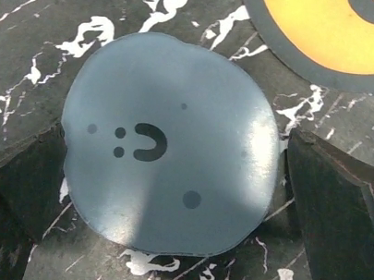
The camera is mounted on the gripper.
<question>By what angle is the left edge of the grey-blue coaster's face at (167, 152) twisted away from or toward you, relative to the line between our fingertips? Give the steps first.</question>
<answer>Normal (right, down, forward): [-0.06, 0.04, -1.00]
Line between the fingertips: [1.00, -0.01, 0.00]
Result: away from me by 3 degrees</answer>
